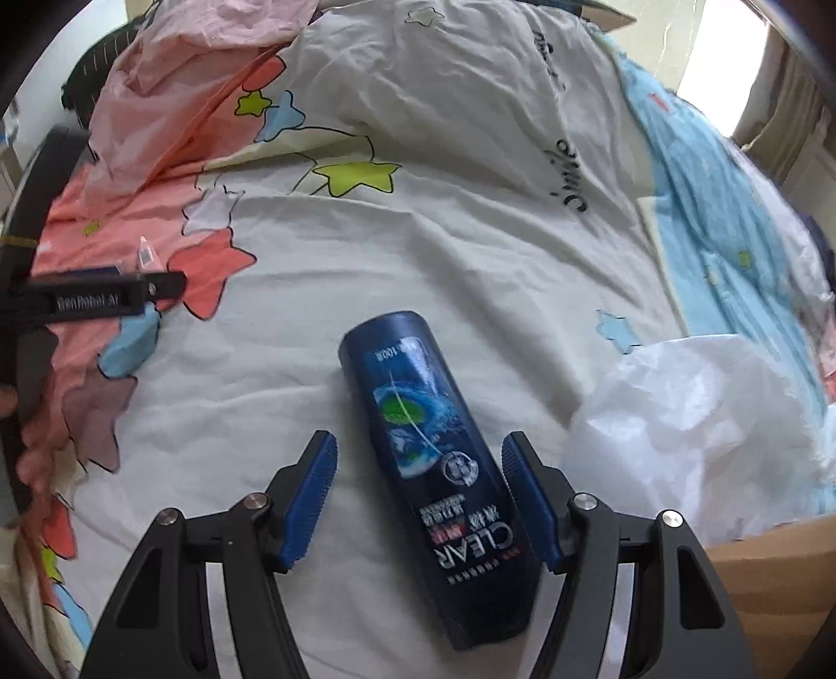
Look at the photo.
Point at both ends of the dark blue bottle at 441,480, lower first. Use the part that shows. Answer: 508,638 and 378,317
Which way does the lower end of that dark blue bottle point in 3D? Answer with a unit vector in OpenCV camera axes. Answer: (0.35, 0.82, -0.46)
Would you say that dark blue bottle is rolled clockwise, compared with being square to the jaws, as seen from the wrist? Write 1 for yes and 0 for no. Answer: 0
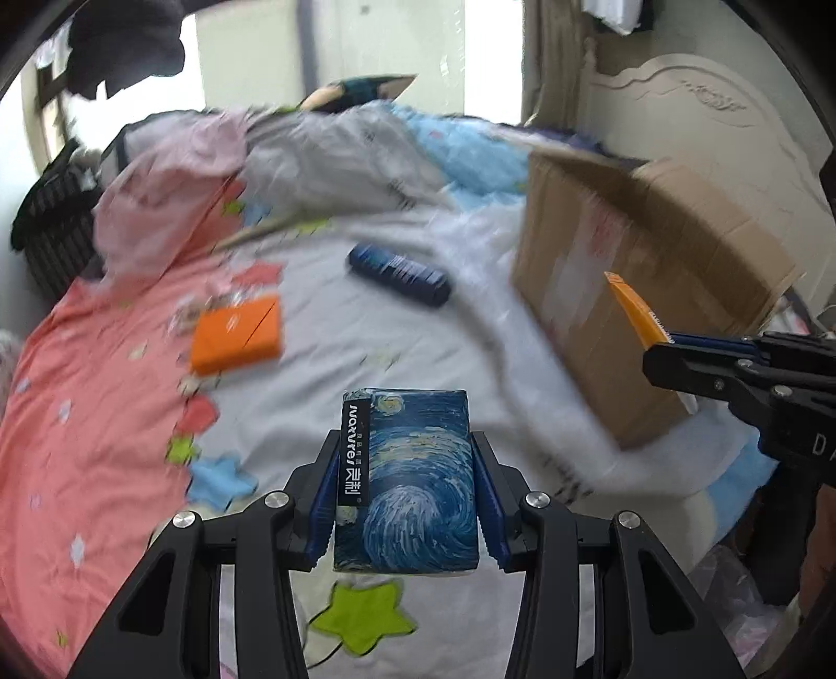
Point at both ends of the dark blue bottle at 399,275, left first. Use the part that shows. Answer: 348,254 and 449,297
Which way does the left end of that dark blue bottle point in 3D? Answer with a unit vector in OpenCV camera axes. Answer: (-0.79, -0.43, 0.44)
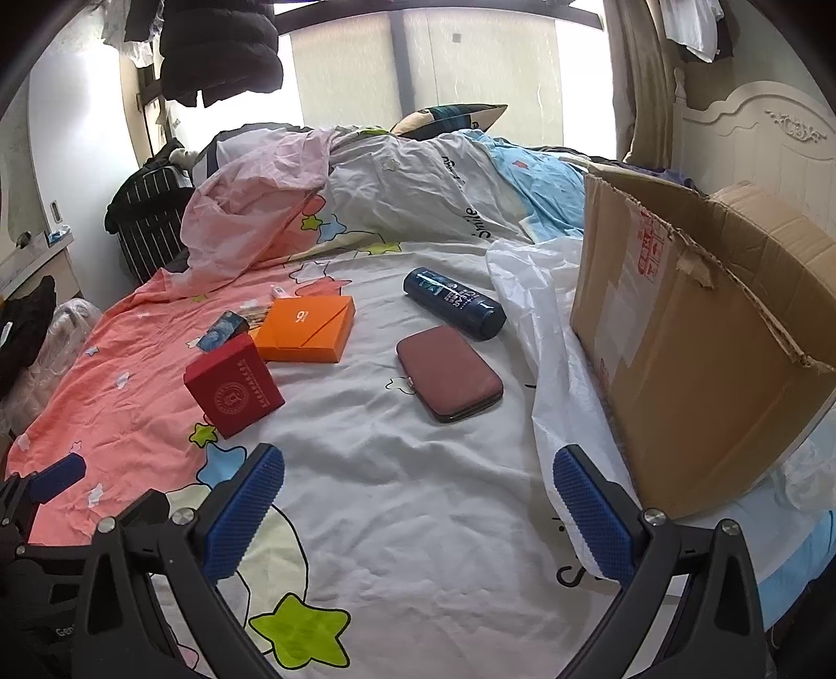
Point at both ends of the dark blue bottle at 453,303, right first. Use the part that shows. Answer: 499,332 and 406,275
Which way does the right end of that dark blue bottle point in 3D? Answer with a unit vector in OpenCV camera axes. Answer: (0.57, 0.46, -0.68)
